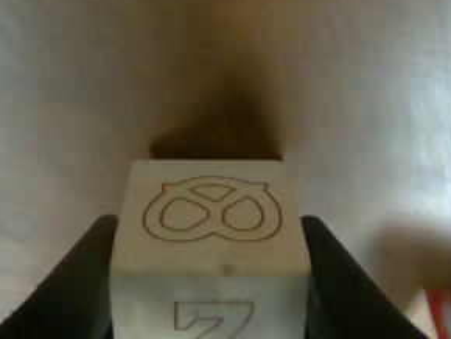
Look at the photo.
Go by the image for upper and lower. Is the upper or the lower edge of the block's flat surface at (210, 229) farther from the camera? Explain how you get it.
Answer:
Normal (right, down, forward): (0.03, -0.83, -0.55)
Result: the upper edge
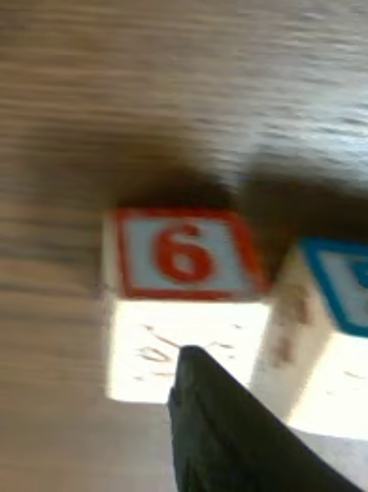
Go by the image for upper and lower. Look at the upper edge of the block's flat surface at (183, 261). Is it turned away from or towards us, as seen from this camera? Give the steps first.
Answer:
Normal (right, down, forward): (0.12, -0.74, -0.67)
Result: away from us
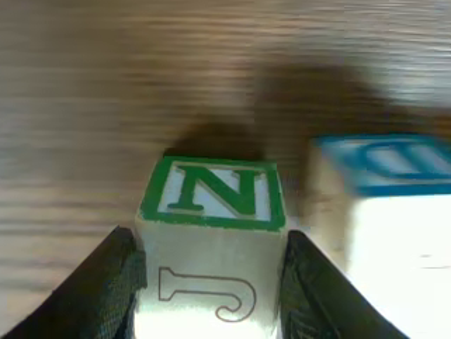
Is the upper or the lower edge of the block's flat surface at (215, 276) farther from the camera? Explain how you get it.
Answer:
Normal (right, down, forward): (0.01, 0.39, -0.92)
Result: the lower edge
